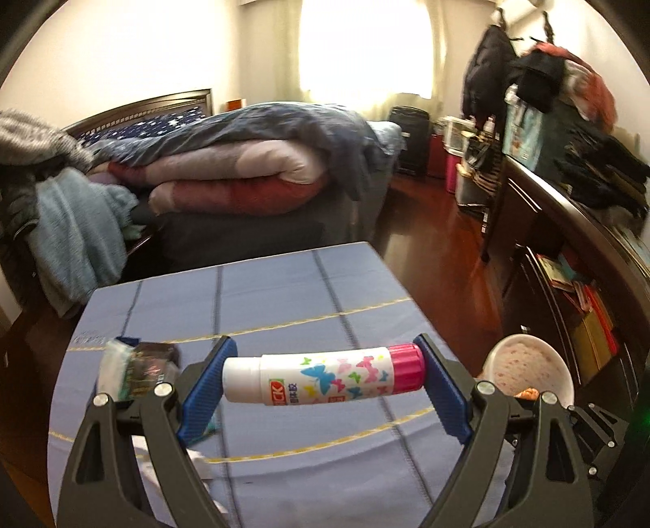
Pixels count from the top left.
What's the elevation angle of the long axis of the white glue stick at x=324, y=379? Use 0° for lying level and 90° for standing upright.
1 degree
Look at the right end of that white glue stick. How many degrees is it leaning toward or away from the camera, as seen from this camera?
away from the camera by 4 degrees
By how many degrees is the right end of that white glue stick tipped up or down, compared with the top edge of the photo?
up by 5 degrees
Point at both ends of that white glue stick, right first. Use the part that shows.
x=425, y=363 and x=222, y=383
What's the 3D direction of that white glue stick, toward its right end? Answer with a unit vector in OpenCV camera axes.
x=0.99, y=-0.06, z=0.09
